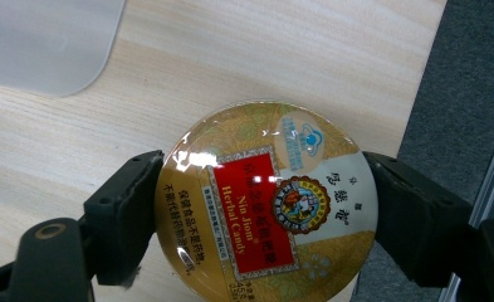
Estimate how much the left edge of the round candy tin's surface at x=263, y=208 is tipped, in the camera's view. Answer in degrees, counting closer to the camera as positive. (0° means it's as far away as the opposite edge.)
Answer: 6
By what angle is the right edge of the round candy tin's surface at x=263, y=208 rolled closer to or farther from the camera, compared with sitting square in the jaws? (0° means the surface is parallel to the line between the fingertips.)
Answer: 0 degrees.
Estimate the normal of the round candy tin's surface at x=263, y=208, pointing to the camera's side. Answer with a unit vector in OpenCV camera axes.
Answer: x=0.04, y=0.06, z=-1.00
